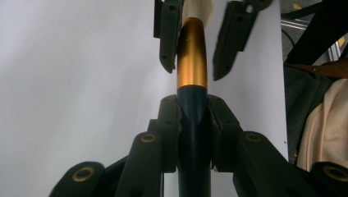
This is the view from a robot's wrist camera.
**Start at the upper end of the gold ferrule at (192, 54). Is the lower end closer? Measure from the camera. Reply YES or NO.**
YES

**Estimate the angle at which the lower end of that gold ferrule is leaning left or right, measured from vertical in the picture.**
0 degrees.

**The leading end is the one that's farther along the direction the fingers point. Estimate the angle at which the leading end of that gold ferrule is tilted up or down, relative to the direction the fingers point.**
53 degrees up.

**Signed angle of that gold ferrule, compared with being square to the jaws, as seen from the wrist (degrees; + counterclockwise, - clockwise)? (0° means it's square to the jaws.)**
-3

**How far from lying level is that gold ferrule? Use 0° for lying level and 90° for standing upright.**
3 degrees.

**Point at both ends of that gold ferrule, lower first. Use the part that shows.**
(192, 87) and (192, 17)

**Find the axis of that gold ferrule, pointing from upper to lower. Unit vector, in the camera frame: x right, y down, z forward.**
(-0.04, 0.94, -0.33)

